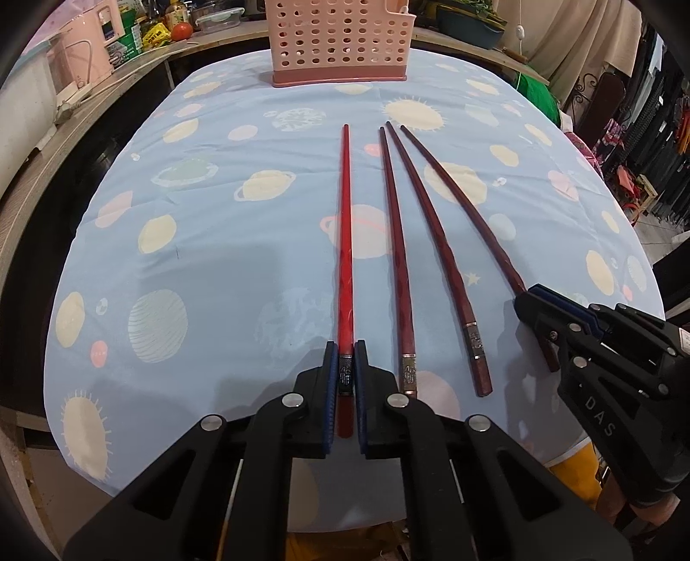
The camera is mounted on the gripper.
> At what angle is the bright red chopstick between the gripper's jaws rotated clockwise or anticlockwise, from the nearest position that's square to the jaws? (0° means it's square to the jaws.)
0°
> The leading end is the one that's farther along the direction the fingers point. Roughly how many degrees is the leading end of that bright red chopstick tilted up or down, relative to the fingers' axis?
Up by 46°
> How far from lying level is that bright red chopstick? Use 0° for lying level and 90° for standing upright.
2°
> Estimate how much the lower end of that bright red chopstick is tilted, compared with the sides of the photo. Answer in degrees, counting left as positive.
0
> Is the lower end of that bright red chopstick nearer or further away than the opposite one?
Nearer
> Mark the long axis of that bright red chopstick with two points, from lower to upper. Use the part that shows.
<345, 437> and <345, 124>
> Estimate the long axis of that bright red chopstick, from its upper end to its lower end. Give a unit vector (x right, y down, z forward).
x=0.00, y=0.88, z=-0.47
